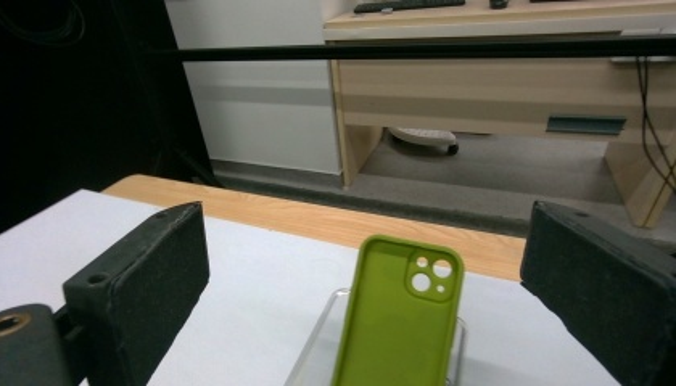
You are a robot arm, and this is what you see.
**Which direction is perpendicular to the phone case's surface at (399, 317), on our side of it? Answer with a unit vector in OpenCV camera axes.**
(-0.29, -0.24, -0.92)

